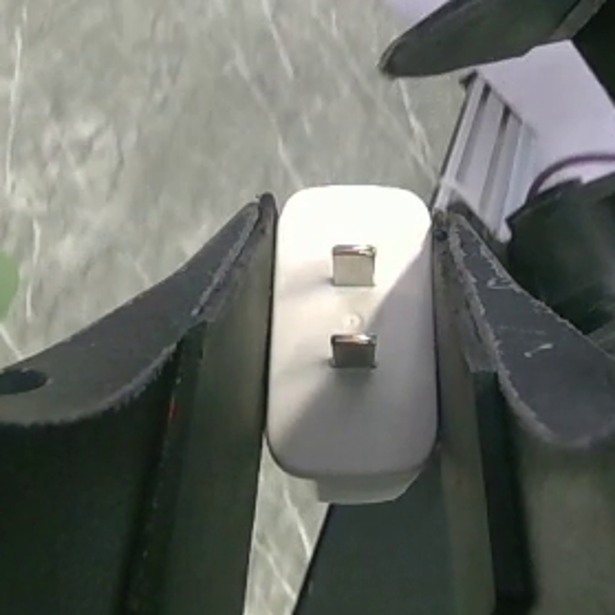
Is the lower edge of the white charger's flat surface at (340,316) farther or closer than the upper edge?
closer
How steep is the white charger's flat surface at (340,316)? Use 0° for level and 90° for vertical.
44°
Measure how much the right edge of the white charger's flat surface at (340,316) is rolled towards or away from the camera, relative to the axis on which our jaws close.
away from the camera by 4°
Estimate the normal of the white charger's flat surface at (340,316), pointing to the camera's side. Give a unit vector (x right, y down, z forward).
(-0.03, -0.37, -0.93)
